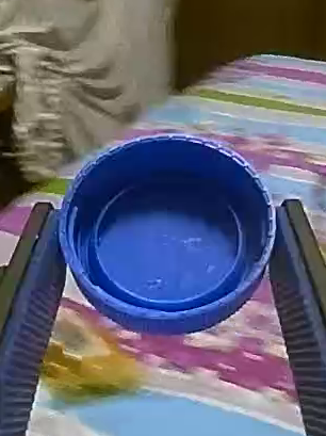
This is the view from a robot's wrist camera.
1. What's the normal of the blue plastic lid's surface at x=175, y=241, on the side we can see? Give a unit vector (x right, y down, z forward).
x=-0.06, y=-0.63, z=-0.77
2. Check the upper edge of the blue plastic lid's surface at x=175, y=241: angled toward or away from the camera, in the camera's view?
Away from the camera
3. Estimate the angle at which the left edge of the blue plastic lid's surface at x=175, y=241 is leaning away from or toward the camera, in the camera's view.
4 deg away from the camera
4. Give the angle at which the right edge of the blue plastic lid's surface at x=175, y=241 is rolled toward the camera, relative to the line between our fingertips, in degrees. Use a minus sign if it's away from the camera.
4
